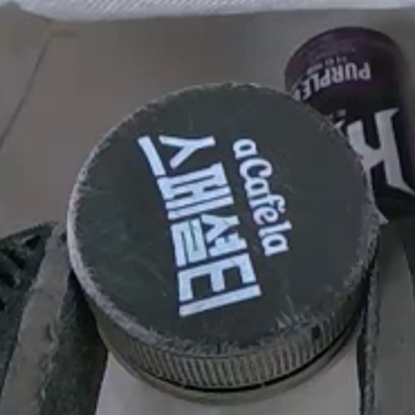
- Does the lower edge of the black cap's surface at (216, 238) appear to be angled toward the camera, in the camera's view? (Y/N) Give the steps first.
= Normal (right, down, forward): (-0.10, -0.49, -0.86)
Result: Y
